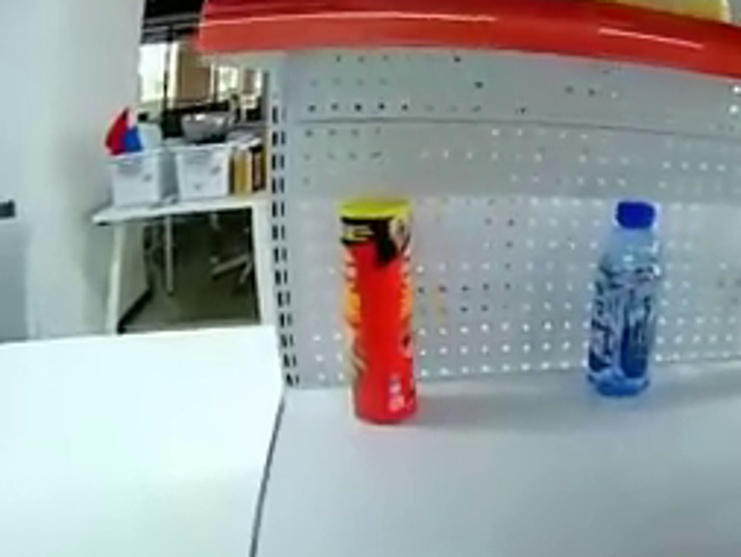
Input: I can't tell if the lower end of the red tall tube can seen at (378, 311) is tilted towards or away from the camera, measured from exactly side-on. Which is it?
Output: away
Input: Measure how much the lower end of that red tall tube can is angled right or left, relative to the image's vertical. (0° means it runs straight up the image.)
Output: right by 3 degrees
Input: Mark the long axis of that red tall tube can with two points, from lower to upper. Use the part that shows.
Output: (388, 421) and (375, 199)
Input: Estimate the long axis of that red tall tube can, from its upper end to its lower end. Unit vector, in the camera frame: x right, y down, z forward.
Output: (0.06, 0.95, 0.30)
